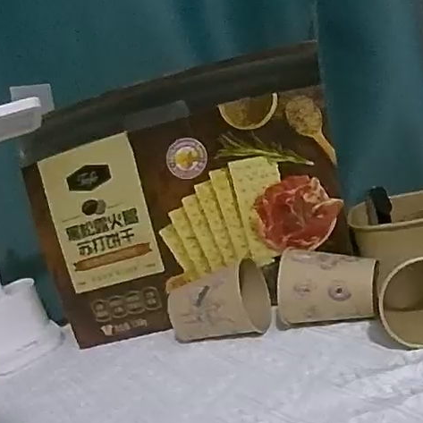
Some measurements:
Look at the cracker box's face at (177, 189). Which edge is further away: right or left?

left

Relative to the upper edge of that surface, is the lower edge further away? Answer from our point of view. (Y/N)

Y

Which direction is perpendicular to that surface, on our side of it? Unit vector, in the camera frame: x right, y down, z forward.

[-0.14, 0.22, -0.97]

